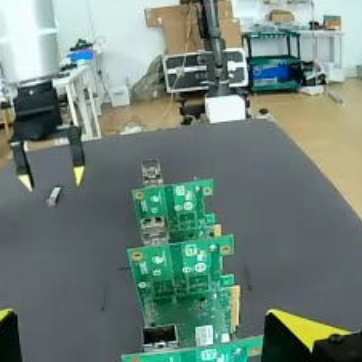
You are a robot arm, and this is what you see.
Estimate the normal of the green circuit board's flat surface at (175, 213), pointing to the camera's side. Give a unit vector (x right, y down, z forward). (0.08, 0.49, -0.87)
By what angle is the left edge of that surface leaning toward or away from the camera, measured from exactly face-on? 5° toward
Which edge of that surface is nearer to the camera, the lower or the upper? Upper
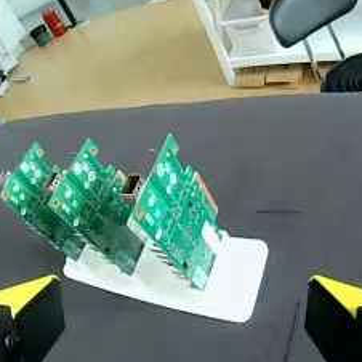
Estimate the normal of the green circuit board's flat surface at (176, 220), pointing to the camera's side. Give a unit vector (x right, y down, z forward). (0.86, 0.04, -0.51)
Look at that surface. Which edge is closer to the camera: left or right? Left
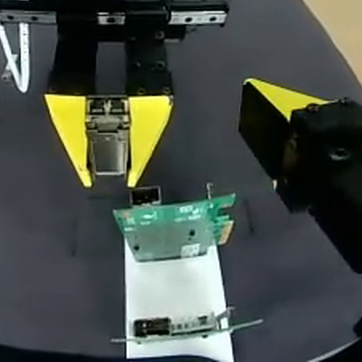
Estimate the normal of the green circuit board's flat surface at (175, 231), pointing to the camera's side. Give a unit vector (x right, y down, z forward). (0.14, 0.87, -0.47)
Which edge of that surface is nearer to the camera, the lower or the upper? Upper
